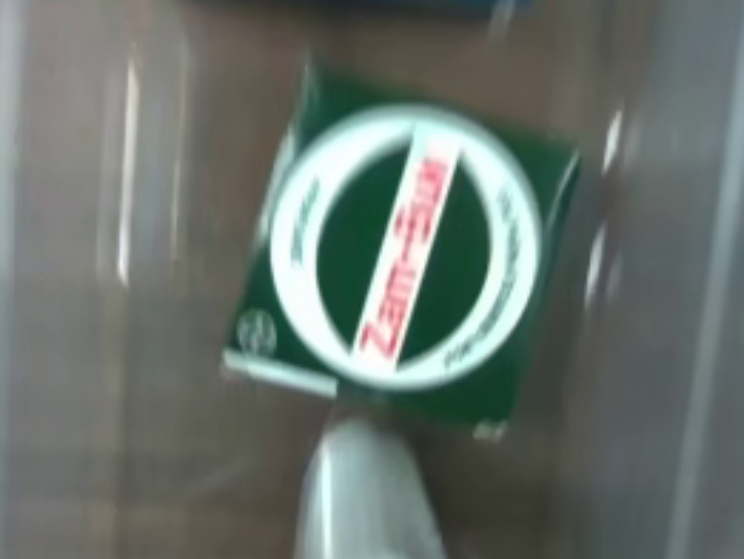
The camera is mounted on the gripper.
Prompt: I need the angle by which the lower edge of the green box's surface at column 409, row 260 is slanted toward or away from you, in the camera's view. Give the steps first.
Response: Normal (right, down, forward): [0.03, 0.05, -1.00]
Result: 2 degrees away from me

